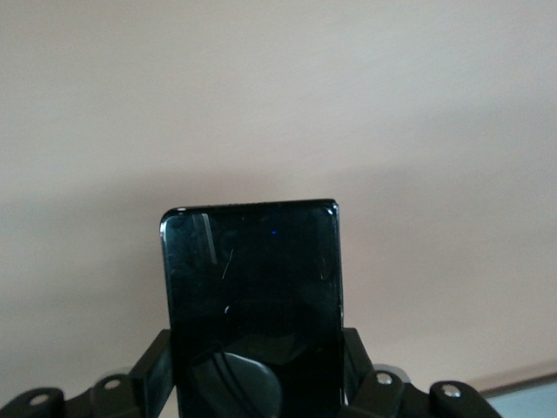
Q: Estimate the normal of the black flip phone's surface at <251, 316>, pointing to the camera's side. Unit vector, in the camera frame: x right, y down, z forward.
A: x=-0.01, y=0.10, z=-1.00
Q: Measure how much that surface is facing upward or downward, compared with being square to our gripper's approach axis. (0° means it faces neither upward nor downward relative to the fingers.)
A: down by 1 deg
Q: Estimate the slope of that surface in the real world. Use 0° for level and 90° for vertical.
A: 9 deg
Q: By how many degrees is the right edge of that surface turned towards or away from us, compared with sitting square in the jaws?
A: 0 deg
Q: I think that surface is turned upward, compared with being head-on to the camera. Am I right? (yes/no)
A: no
